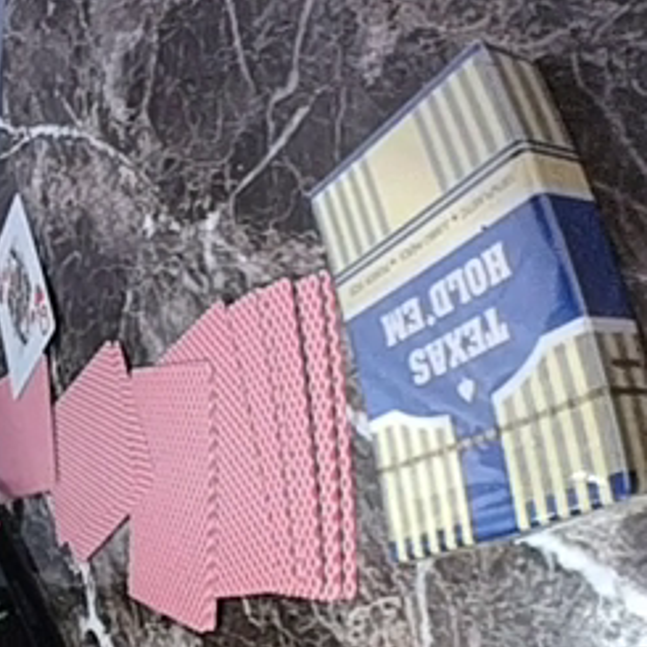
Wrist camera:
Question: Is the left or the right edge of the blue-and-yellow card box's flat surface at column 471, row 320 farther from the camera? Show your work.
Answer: Normal (right, down, forward): [-0.76, -0.01, -0.65]
Result: the left edge

